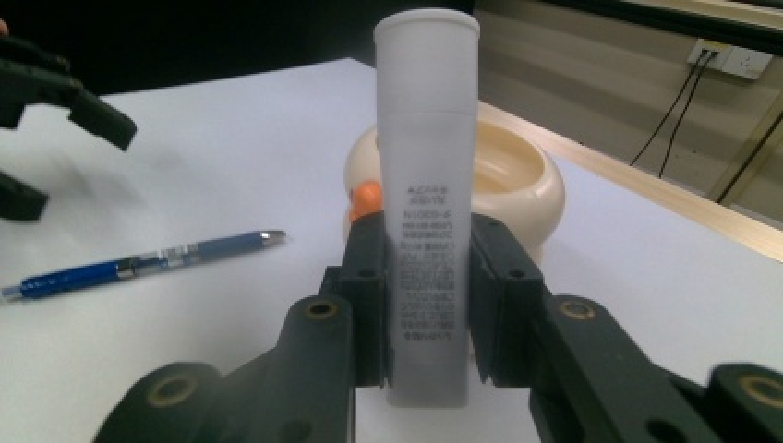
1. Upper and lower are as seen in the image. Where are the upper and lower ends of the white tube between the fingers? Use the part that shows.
(428, 9) and (428, 406)
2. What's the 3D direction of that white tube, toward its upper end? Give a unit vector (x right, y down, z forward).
[-0.01, -1.00, -0.09]
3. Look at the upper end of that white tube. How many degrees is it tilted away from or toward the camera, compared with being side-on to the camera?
Toward by 4°.
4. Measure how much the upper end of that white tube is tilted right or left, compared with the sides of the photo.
0°.
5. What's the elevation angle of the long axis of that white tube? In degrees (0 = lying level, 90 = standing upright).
57°.
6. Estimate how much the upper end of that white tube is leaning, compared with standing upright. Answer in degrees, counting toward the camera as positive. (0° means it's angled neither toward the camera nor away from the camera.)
-32
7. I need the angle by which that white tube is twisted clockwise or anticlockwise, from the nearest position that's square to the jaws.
Anticlockwise by 1°.
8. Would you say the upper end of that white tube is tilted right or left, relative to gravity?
Left.
